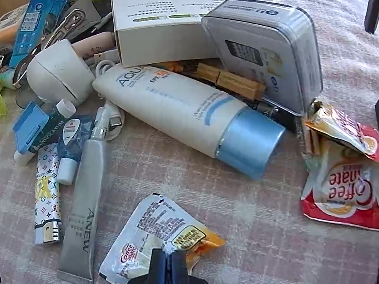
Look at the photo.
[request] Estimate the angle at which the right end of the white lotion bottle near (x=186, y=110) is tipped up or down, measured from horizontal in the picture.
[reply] 25 degrees down
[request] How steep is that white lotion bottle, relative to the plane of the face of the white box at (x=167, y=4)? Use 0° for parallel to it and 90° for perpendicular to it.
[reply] 6 degrees
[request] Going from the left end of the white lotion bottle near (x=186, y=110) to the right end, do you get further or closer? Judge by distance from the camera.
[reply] closer
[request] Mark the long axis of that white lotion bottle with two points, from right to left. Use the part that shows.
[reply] (x=272, y=155) and (x=97, y=73)
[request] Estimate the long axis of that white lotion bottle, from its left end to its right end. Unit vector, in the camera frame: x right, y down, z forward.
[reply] [0.82, 0.45, -0.37]
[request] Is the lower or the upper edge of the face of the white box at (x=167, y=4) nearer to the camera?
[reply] lower
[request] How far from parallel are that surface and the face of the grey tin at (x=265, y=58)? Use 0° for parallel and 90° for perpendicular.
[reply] 70 degrees
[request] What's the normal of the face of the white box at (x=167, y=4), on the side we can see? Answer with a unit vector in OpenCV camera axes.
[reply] [0.07, -0.57, -0.82]
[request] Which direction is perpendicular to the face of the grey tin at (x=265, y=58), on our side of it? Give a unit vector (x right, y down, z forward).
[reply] [-0.68, 0.72, -0.14]
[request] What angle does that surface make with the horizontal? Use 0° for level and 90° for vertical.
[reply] 82 degrees
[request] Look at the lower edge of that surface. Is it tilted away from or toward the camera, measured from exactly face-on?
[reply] away
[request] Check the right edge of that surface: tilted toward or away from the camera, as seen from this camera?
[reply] toward
